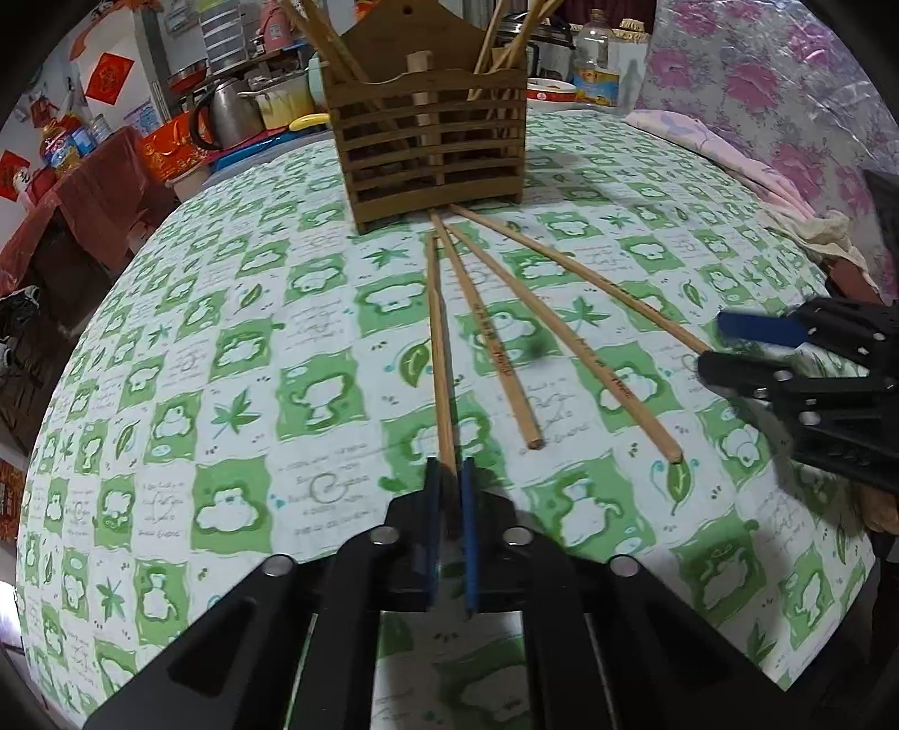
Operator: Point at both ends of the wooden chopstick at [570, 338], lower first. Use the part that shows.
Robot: [680, 462] and [447, 226]
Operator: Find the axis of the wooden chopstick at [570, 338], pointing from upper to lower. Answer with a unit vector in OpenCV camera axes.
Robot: x=0.49, y=0.68, z=-0.55
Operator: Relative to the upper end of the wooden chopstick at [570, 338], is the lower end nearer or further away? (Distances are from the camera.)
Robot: nearer
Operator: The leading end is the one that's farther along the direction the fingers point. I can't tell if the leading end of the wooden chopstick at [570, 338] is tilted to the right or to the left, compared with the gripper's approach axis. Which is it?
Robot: left
